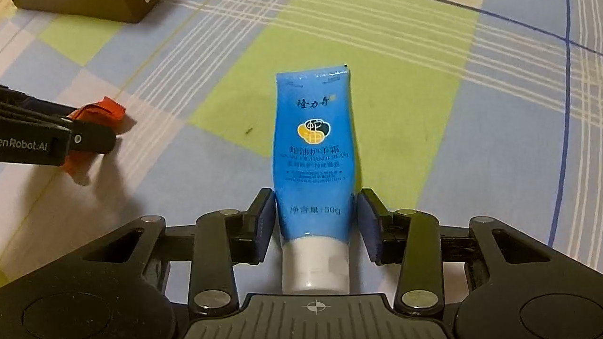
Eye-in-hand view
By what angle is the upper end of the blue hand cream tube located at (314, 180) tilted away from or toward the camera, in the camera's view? 33° away from the camera
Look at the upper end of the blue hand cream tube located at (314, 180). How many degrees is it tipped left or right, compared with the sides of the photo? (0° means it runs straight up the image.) 0°
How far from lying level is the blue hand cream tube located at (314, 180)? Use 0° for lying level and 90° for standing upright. 6°
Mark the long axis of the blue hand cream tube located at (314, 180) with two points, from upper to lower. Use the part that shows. (314, 66) and (314, 294)
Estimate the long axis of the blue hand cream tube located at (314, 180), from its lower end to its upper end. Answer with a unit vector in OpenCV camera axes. x=0.02, y=-0.85, z=0.52
